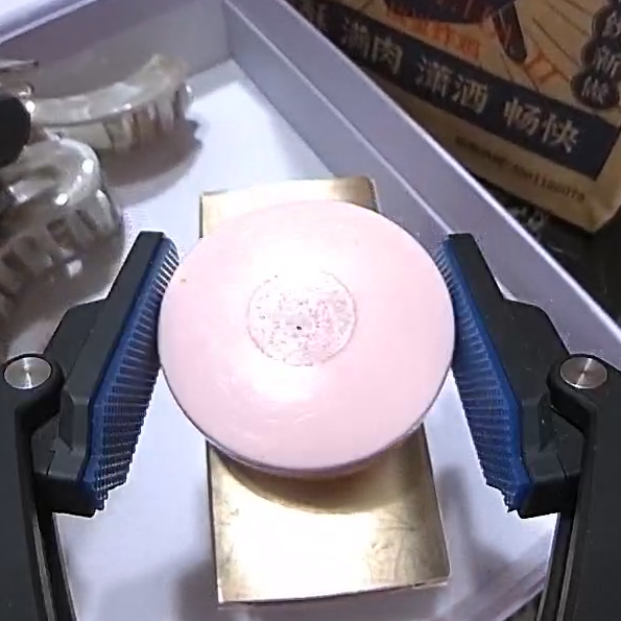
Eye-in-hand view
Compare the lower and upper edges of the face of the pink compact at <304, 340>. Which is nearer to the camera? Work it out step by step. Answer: Normal (right, down, forward): (-0.06, -0.35, -0.93)
Result: the lower edge
